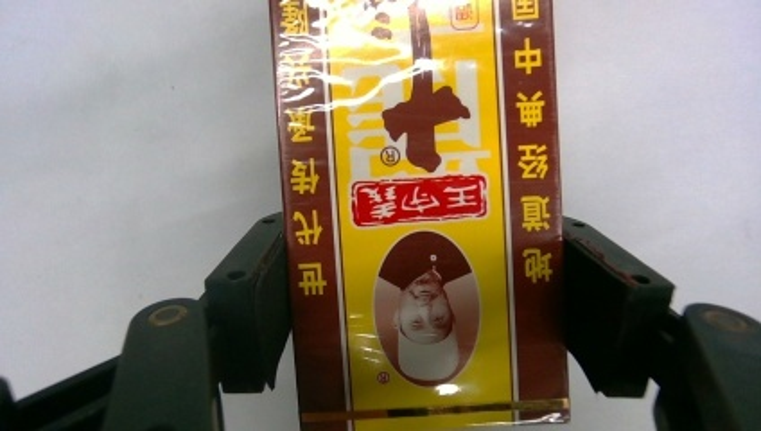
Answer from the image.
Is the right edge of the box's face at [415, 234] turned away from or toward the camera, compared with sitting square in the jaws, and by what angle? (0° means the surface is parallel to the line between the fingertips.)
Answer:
0 deg
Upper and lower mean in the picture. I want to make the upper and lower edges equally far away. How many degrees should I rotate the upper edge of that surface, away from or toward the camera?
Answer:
turn it away from the camera by 8 deg
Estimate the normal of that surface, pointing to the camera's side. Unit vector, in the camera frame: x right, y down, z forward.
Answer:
[0.00, 0.09, -1.00]
